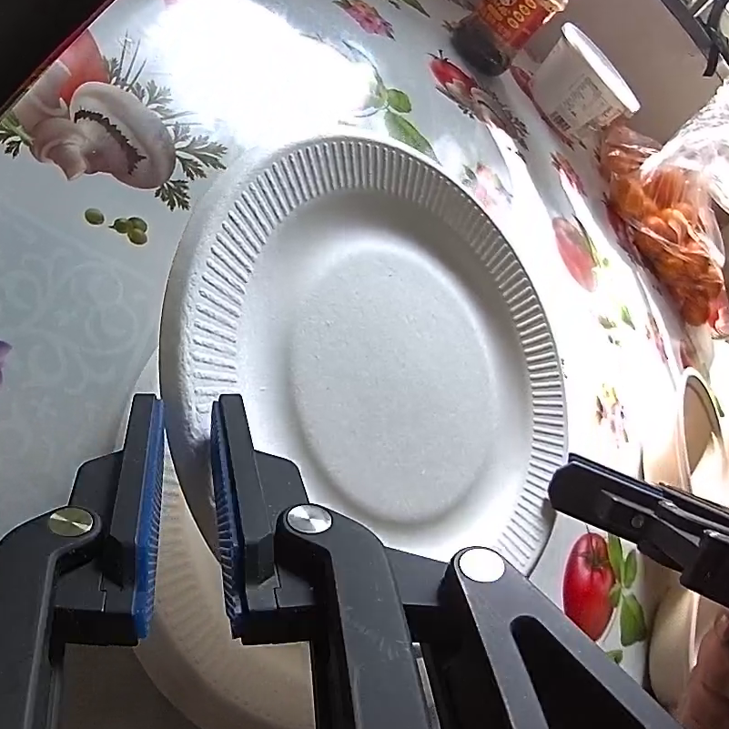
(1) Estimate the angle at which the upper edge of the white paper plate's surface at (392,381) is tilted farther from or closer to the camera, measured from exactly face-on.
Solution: Farther by 15 deg.
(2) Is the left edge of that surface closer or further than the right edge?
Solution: Closer.
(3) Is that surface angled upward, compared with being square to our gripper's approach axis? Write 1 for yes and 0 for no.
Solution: 1
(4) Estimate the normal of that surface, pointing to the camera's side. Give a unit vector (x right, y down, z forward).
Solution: (0.64, -0.21, -0.74)
